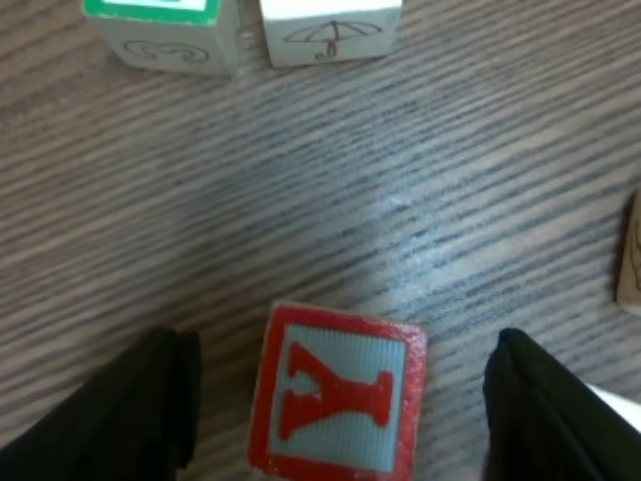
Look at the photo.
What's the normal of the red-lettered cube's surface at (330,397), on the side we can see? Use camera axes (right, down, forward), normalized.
(-0.02, -0.10, -0.99)
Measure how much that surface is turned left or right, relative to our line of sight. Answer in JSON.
{"direction": "none", "degrees": 0}
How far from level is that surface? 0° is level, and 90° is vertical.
0 deg
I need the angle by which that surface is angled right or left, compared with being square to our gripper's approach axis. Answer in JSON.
{"direction": "left", "degrees": 2}
